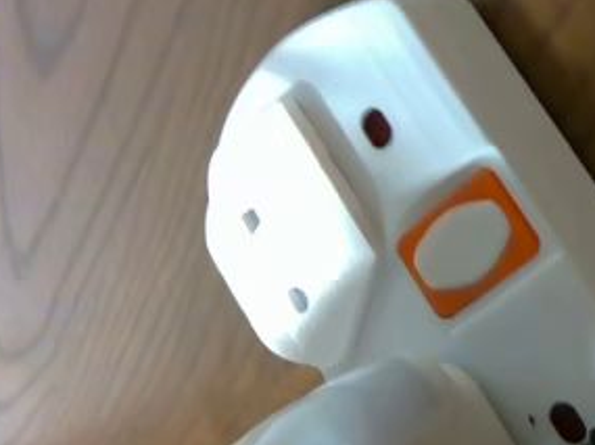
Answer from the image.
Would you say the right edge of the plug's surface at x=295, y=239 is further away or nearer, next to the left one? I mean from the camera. Nearer
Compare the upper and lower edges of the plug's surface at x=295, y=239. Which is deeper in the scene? The lower edge
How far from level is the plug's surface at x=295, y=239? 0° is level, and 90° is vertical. 1 degree
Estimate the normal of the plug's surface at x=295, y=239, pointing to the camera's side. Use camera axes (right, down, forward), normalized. [-0.83, 0.23, -0.51]
